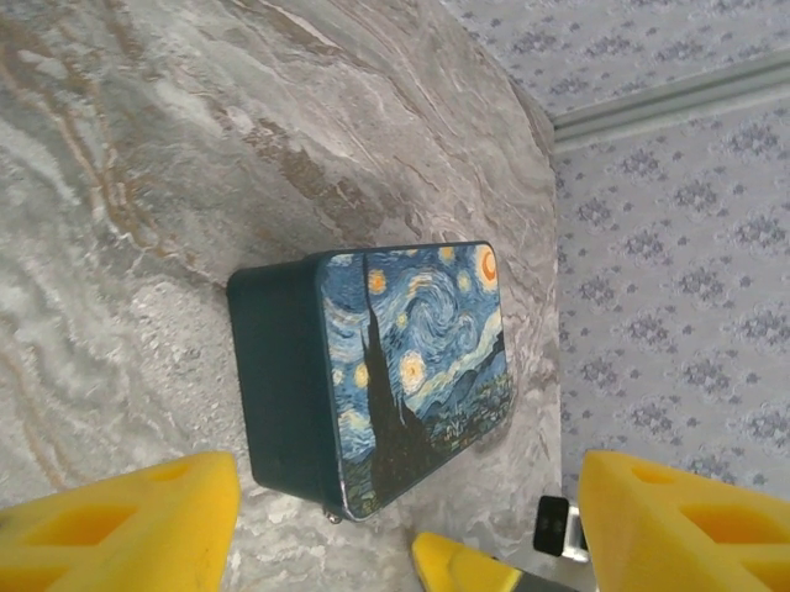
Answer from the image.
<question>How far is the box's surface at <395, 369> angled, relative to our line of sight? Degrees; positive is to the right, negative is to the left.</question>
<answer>51</answer>
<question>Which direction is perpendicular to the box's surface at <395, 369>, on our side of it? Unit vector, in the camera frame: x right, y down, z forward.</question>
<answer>x=0.78, y=-0.05, z=-0.63</answer>
